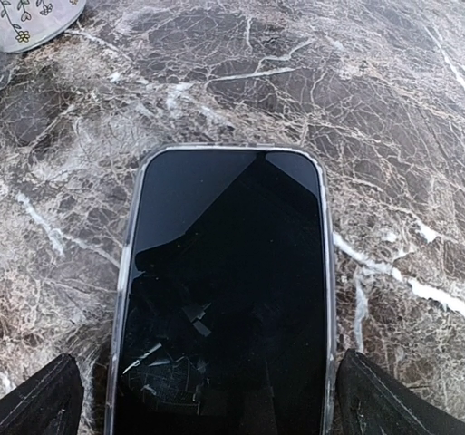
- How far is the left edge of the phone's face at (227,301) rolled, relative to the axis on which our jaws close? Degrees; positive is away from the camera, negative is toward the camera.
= 5
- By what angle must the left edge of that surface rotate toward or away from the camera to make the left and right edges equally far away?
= turn it 2° toward the camera
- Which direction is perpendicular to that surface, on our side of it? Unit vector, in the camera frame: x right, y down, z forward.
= (-0.02, -0.37, -0.93)
